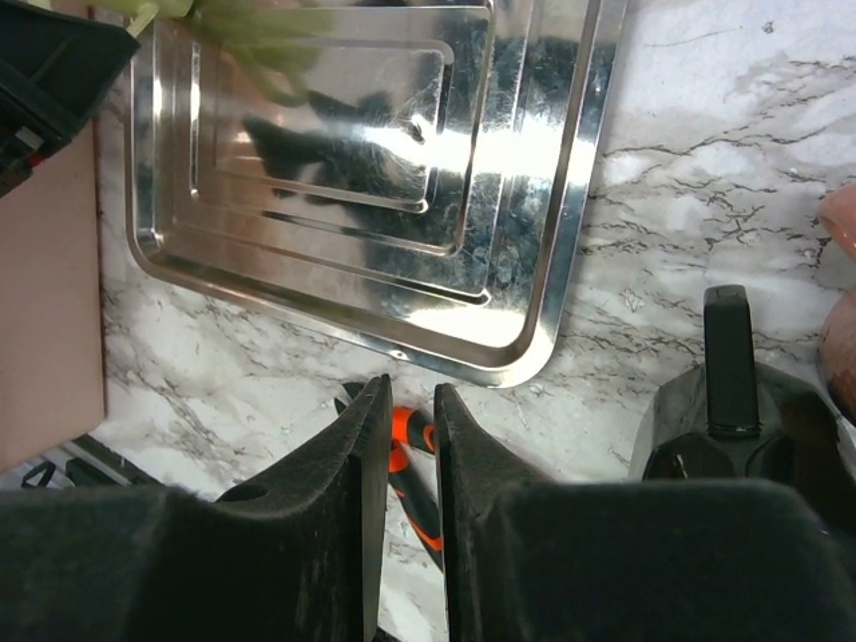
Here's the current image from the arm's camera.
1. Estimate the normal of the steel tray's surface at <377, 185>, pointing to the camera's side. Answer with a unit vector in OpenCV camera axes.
[-0.48, 0.17, -0.86]
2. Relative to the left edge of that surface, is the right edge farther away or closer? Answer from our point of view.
closer
